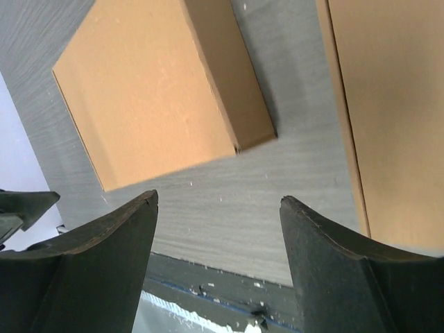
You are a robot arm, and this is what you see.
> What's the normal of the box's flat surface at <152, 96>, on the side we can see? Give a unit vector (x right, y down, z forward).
x=-0.62, y=0.32, z=-0.72
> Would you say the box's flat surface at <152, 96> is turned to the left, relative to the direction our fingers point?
Yes.
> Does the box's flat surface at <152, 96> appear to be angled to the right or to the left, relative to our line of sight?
Left.
